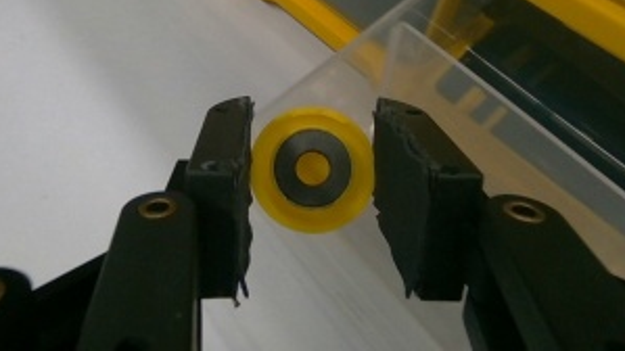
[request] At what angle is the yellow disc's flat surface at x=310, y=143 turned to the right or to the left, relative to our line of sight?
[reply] 6° to the right
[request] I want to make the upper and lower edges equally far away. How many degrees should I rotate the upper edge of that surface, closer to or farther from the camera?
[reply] Turn it 4° farther from the camera
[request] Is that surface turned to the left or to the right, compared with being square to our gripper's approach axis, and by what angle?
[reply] 0°
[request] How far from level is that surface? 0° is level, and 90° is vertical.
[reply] 29°
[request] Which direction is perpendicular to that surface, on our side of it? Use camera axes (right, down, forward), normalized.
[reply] [0.11, 0.14, -0.98]
